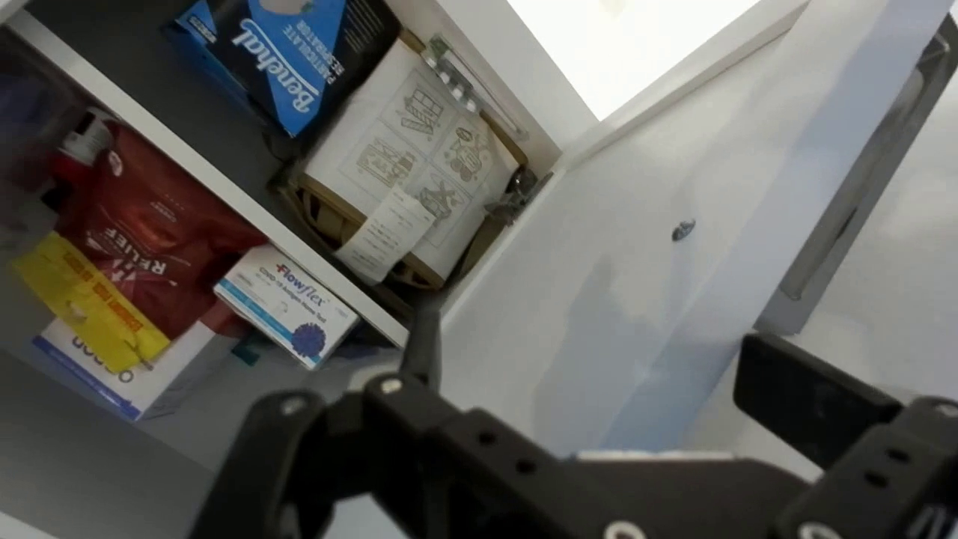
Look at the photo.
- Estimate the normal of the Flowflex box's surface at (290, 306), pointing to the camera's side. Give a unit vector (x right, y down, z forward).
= (0.13, -0.04, -0.99)
